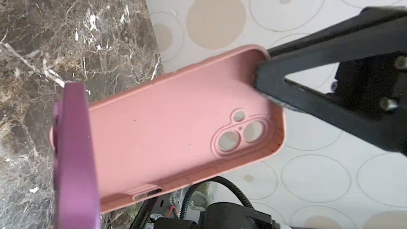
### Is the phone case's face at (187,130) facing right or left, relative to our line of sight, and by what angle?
22 degrees right.

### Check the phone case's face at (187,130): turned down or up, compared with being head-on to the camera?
Down.

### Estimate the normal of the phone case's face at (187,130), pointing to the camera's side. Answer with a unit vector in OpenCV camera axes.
[0.38, 0.38, -0.84]

